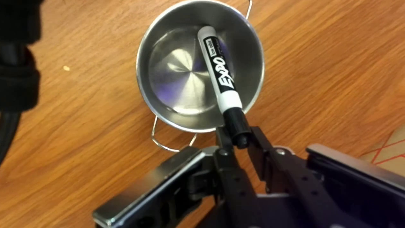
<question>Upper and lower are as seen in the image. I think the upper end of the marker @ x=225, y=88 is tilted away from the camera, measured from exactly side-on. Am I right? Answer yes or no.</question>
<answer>Yes.</answer>
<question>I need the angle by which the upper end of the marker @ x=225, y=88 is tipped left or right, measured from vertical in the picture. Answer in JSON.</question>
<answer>{"direction": "left", "degrees": 18}</answer>
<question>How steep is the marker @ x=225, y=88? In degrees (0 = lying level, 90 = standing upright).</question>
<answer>35°.</answer>
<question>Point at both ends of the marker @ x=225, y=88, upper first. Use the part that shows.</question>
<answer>x=205, y=26 and x=244, y=148</answer>
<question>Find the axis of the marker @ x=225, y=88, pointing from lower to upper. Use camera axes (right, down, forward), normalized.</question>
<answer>[-0.22, -0.88, 0.43]</answer>
